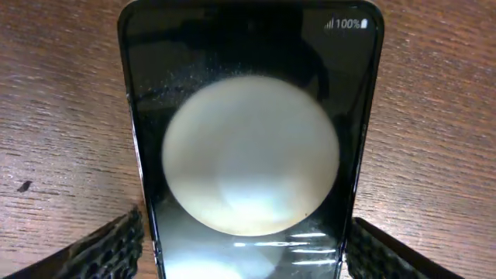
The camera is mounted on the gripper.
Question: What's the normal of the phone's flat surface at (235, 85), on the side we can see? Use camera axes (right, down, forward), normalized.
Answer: [0.01, 0.26, -0.97]

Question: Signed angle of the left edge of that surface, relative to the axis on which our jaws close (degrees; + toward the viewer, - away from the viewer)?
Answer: 1

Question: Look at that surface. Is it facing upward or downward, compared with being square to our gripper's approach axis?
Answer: Upward.

